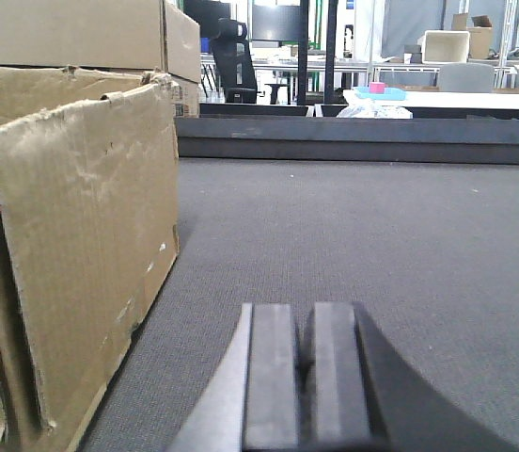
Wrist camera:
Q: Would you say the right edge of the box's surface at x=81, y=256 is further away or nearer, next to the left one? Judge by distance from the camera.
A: Further away
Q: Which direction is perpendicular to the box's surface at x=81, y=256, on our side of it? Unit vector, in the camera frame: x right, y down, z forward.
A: (1.00, 0.05, -0.05)
